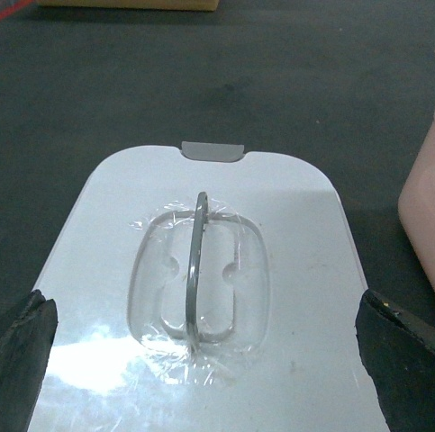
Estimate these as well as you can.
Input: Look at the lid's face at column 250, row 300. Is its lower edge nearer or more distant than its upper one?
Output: nearer
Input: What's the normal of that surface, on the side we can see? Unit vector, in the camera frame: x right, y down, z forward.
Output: x=0.04, y=-0.73, z=-0.68
